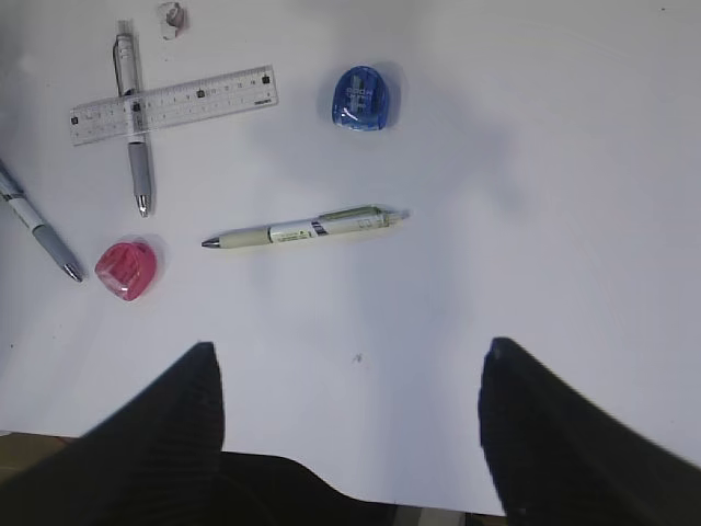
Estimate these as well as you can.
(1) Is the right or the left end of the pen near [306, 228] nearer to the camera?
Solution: right
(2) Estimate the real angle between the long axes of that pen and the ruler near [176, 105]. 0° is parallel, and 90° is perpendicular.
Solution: 2 degrees
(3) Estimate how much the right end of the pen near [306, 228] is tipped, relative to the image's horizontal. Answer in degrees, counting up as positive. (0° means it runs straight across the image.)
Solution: 10
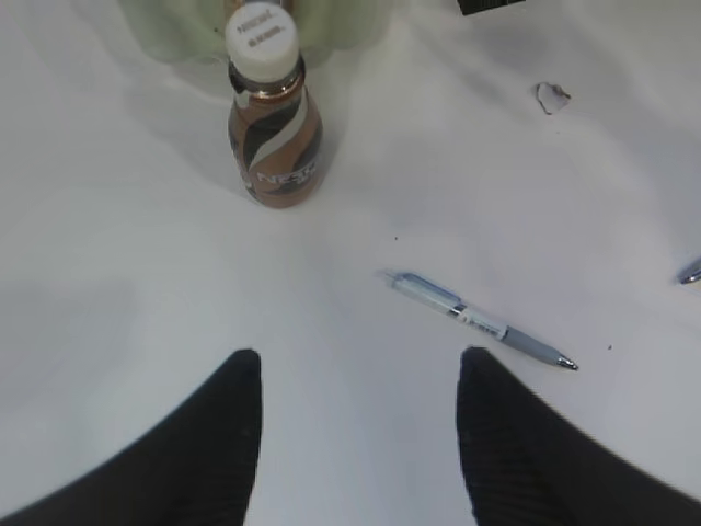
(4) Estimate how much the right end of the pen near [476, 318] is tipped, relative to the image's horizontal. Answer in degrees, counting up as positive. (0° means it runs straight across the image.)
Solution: -28
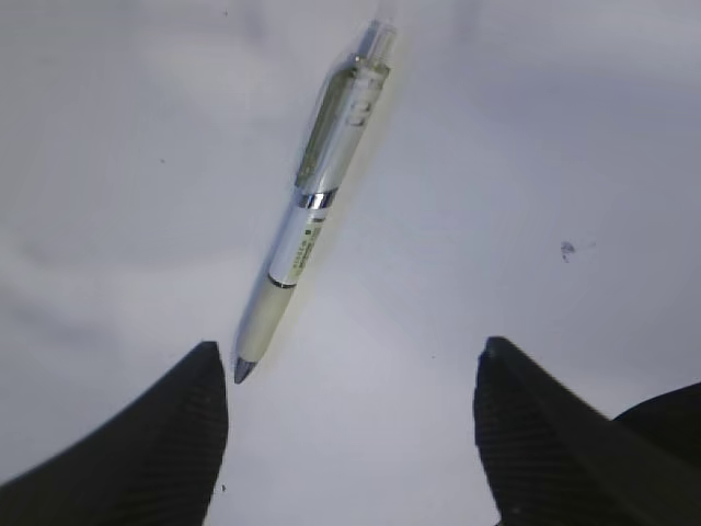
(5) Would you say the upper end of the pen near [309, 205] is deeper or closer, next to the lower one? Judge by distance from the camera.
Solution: closer
